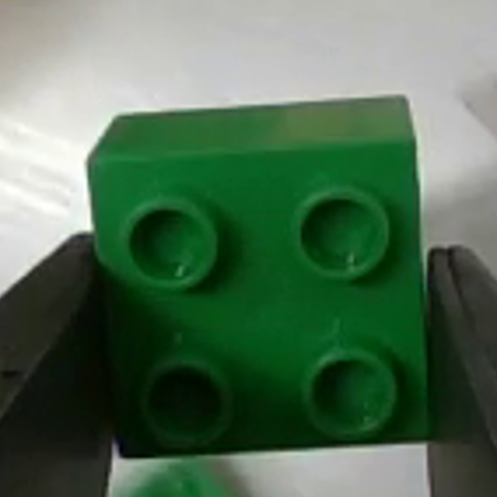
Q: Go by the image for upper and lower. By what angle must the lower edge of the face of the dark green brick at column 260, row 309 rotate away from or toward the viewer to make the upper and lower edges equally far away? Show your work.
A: Normal (right, down, forward): x=-0.03, y=0.31, z=-0.95
Result: Turn it toward the viewer by 20 degrees
